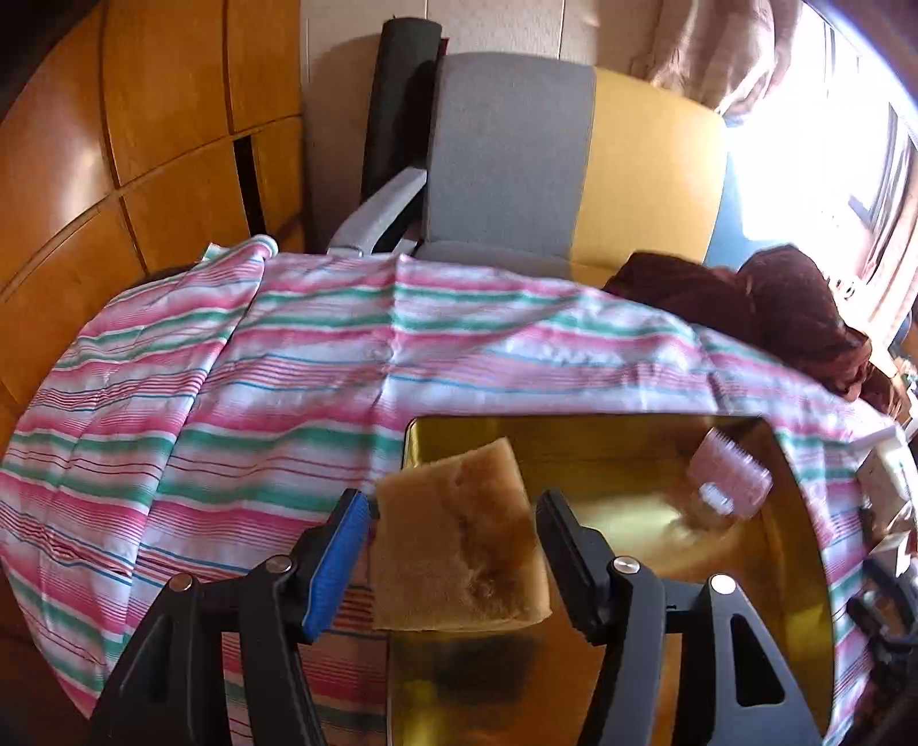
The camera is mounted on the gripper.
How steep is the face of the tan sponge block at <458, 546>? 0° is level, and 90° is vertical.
18 deg
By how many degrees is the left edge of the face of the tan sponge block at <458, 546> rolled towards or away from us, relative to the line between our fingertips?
14 deg away
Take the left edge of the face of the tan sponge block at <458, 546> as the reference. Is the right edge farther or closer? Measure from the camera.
Closer
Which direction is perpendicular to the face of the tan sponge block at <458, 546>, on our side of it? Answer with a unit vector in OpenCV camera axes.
x=-0.21, y=-0.56, z=-0.80
